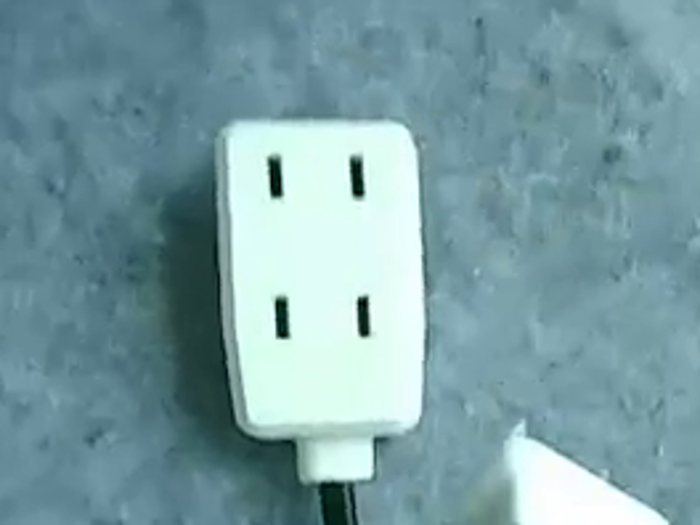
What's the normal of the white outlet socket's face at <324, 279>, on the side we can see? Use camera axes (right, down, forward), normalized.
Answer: [-0.04, -0.16, -0.99]
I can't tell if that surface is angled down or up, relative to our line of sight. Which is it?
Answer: Up
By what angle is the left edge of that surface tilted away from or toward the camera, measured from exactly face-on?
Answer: 3 degrees away from the camera
